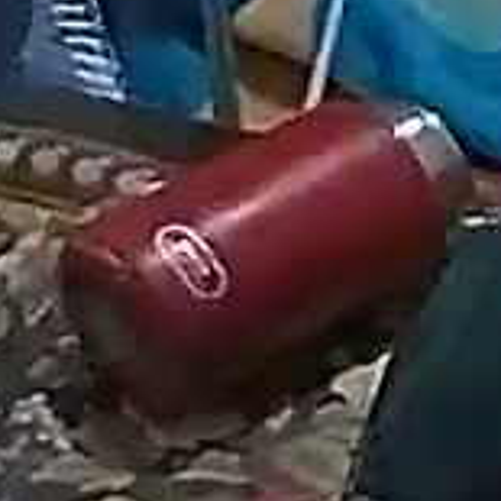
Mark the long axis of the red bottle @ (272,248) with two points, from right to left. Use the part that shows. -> (457,143) and (86,348)
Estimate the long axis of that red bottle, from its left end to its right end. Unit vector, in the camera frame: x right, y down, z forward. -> (0.77, -0.45, 0.46)
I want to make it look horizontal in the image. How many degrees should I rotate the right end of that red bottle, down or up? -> turn it down by 29 degrees
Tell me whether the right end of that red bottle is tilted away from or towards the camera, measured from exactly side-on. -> away from the camera
